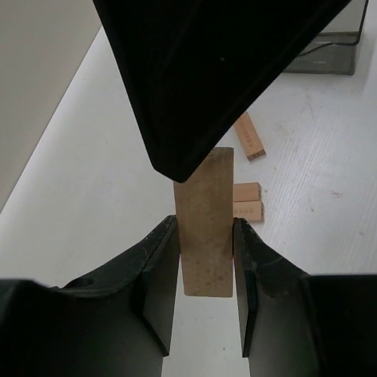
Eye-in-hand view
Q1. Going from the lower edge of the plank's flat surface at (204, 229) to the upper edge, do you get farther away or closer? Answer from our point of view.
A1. closer

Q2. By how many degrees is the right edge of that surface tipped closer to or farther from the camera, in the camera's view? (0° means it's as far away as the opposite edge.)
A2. closer by 2 degrees

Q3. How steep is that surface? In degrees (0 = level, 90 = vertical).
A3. 47 degrees

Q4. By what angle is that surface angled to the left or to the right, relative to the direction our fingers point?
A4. 0 degrees

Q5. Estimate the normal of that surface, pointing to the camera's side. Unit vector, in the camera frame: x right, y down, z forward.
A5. [-0.08, 0.42, -0.90]

